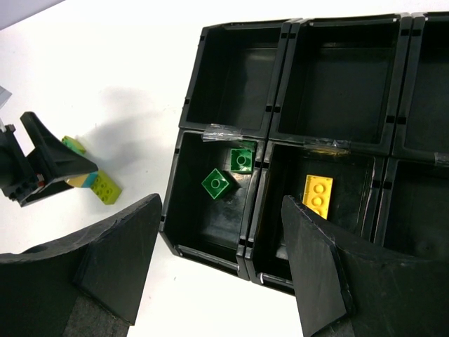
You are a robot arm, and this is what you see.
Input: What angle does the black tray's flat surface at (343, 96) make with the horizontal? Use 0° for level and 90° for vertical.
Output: 1°
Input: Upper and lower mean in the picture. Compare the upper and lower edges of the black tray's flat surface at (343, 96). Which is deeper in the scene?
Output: the upper edge
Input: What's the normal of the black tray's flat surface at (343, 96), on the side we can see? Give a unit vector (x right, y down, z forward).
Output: x=-0.42, y=-0.14, z=-0.89
